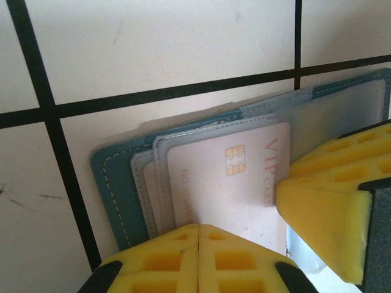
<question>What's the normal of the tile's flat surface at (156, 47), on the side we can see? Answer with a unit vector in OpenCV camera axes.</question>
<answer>[0.46, 0.23, -0.86]</answer>
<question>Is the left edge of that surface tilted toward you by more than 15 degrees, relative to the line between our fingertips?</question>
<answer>Yes</answer>
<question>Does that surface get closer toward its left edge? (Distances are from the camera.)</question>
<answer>Yes</answer>
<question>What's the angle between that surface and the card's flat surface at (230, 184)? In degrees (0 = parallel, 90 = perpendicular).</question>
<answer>4 degrees</answer>
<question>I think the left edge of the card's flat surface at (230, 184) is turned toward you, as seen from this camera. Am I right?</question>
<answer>Yes</answer>
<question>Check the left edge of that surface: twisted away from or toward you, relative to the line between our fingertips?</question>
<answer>Toward me</answer>
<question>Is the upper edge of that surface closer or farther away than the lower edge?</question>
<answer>Closer</answer>
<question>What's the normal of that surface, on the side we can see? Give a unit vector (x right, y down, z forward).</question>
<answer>[0.41, 0.20, -0.89]</answer>
